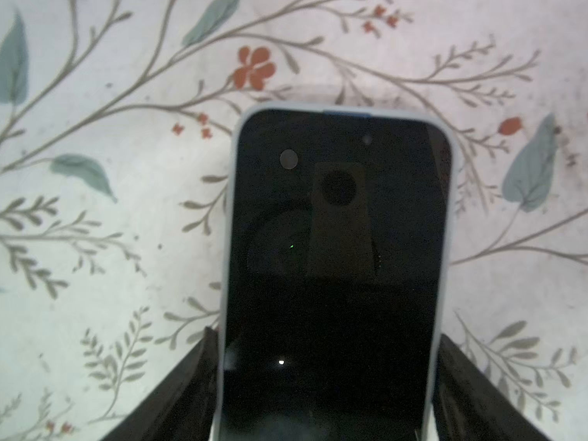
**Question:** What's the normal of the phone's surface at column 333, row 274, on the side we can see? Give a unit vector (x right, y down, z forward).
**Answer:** [-0.14, 0.10, -0.99]

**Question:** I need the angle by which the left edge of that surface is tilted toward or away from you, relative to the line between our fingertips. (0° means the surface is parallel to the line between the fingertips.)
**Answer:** 2 degrees away

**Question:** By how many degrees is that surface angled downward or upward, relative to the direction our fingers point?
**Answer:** 25 degrees up

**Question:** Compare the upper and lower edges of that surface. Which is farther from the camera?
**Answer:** Lower

